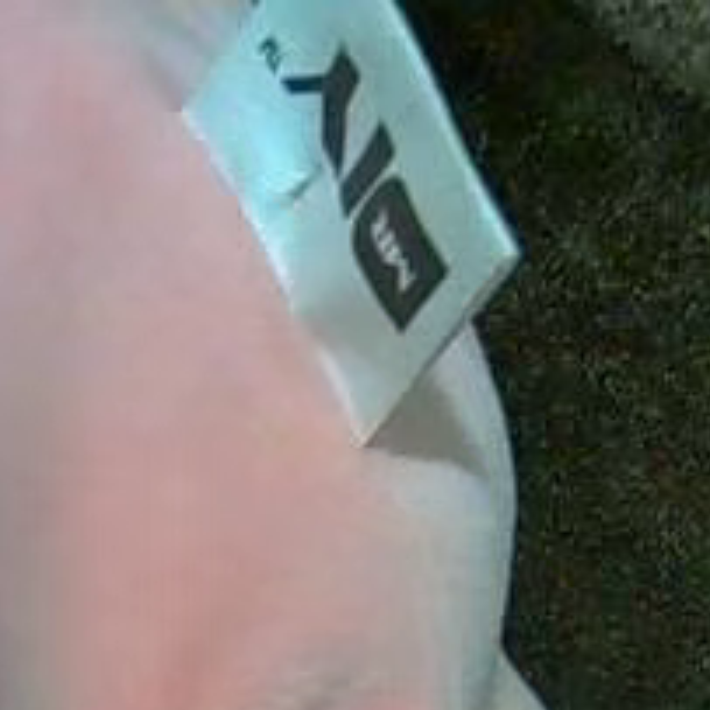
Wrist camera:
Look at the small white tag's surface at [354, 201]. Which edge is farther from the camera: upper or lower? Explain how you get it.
Normal (right, down, forward): [-0.52, -0.09, -0.85]
Result: The upper edge
